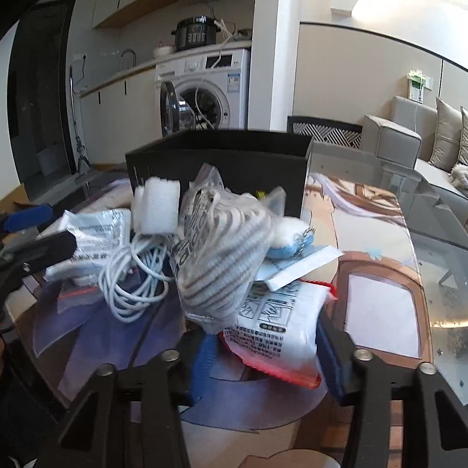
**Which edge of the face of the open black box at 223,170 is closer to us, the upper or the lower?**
Upper

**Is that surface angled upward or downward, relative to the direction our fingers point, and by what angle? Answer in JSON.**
{"direction": "down", "degrees": 24}

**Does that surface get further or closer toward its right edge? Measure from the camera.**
Closer

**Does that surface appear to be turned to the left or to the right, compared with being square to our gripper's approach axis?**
Left

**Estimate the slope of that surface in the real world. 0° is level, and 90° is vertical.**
90°

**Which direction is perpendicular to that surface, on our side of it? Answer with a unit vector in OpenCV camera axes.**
[-0.38, 0.53, -0.76]

